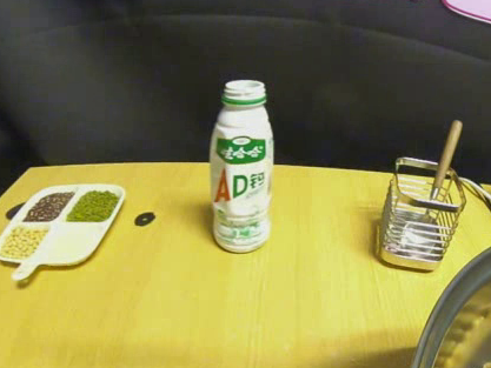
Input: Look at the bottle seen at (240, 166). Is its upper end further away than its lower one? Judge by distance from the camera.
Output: No.
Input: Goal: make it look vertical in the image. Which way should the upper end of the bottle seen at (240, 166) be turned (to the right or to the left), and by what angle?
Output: Turn it 2 degrees to the left.
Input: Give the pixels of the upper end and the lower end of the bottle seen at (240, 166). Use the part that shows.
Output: (245, 80) and (239, 252)
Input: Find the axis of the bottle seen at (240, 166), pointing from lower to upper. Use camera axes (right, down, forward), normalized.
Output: [0.01, -0.91, -0.42]
